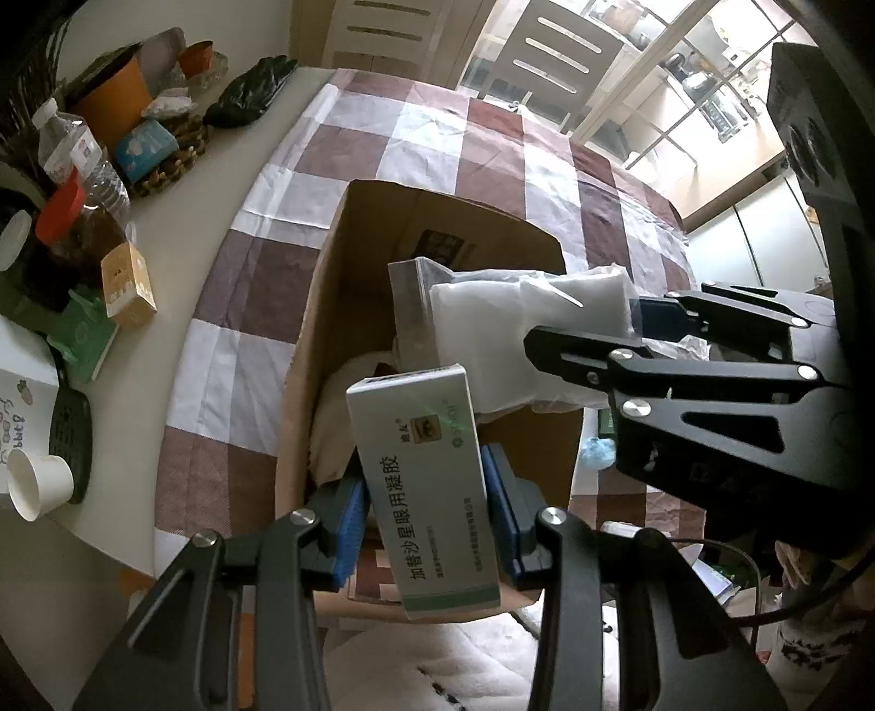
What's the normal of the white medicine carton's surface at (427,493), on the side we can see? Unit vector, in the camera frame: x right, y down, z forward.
x=0.00, y=0.00, z=-1.00
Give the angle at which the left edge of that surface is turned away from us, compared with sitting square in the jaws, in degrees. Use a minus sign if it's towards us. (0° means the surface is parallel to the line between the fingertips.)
2
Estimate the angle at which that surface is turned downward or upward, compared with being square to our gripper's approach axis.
Up by 13 deg
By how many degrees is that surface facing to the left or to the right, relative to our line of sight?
Left by 2 deg
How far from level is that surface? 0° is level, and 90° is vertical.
22 deg
